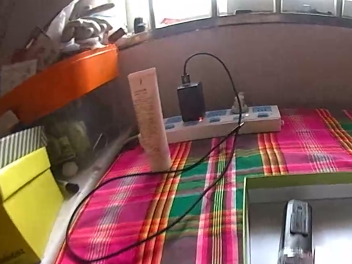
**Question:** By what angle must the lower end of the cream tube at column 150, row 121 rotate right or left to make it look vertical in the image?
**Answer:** turn it left by 11°

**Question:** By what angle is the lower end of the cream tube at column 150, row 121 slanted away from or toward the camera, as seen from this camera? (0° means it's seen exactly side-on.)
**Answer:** away from the camera by 12°

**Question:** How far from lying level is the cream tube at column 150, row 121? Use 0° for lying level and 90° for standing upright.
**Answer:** 85°

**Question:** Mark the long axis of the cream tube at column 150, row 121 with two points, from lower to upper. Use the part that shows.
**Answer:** column 161, row 171 and column 142, row 70

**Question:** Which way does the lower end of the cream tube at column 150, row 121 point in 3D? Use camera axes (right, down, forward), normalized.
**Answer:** [0.19, 0.94, 0.27]

